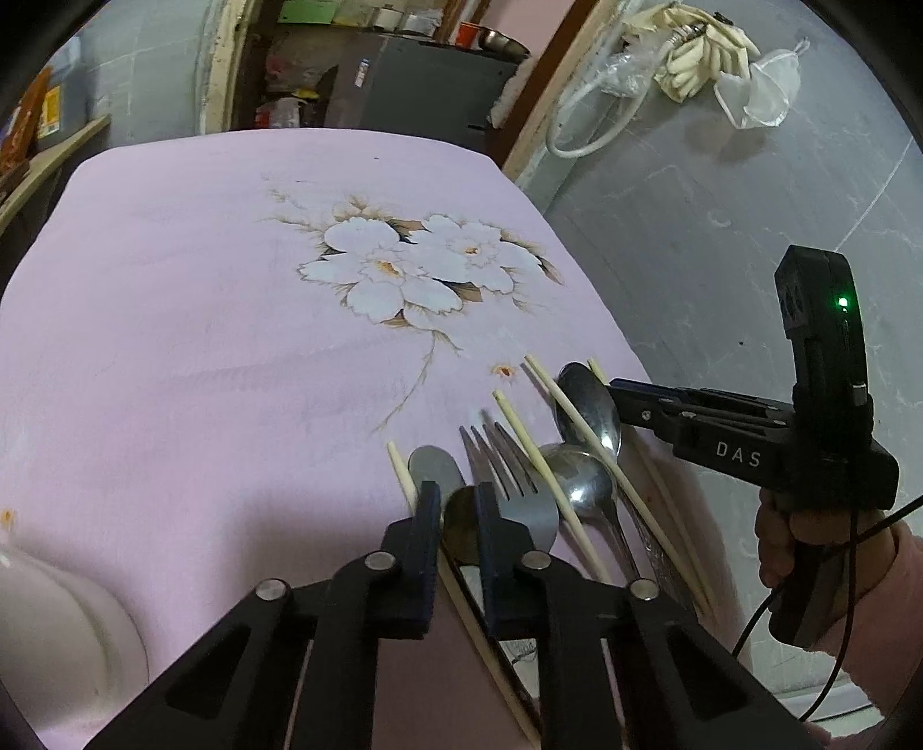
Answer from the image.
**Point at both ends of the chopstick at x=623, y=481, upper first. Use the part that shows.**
x=525, y=356 and x=709, y=612

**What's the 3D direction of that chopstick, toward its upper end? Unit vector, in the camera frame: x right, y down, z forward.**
(-0.60, -0.76, 0.25)

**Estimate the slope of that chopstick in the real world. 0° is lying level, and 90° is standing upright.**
2 degrees

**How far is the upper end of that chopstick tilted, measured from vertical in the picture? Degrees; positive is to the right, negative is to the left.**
-36

